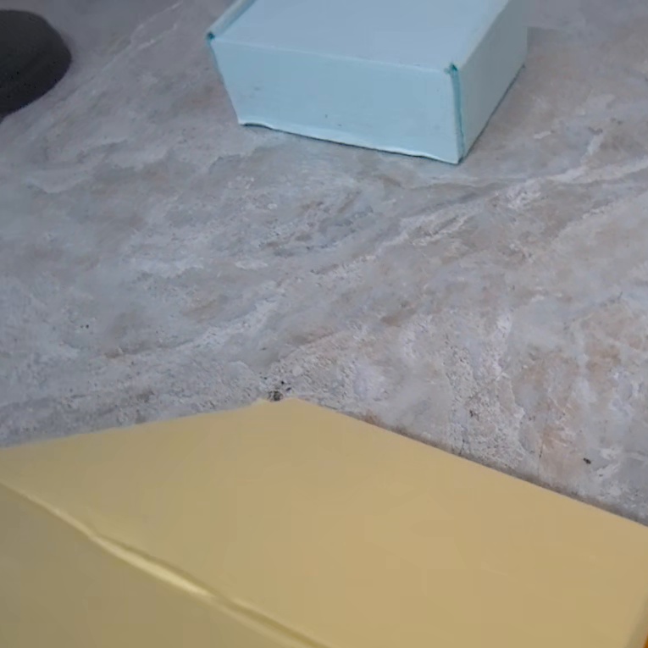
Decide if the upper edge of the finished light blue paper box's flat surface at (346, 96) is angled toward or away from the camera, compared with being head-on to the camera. toward
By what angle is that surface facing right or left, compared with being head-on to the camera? left by 34 deg
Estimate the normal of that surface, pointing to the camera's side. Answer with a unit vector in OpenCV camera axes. x=-0.52, y=0.62, z=-0.58
